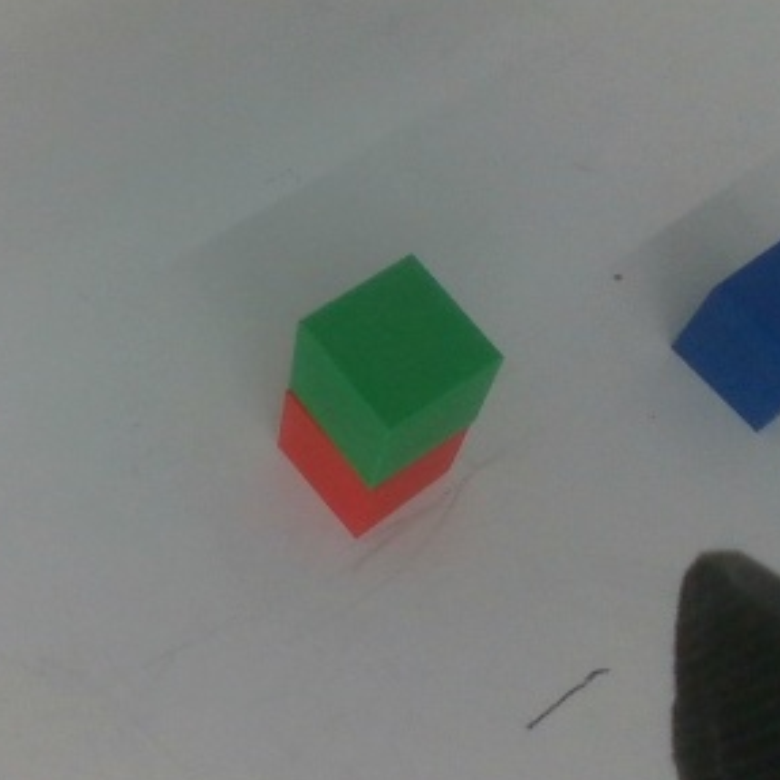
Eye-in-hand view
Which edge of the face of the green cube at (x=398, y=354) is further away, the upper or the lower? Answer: Upper
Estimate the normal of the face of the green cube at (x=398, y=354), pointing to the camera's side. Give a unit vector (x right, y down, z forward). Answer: [0.11, -0.44, -0.89]
